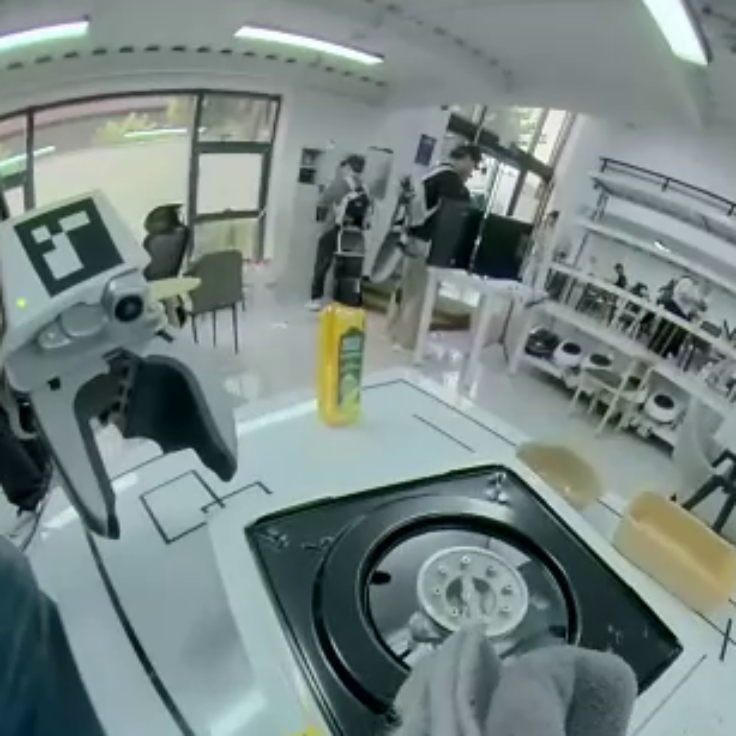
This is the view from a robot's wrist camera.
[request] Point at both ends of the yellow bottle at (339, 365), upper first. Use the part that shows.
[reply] (344, 303) and (337, 425)
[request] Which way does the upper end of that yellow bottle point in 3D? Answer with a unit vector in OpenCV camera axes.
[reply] (0.09, -0.94, -0.32)
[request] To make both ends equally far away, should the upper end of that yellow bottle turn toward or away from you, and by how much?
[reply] Turn it away from me by 19 degrees
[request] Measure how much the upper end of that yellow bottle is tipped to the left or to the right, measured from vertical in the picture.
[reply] To the right by 3 degrees
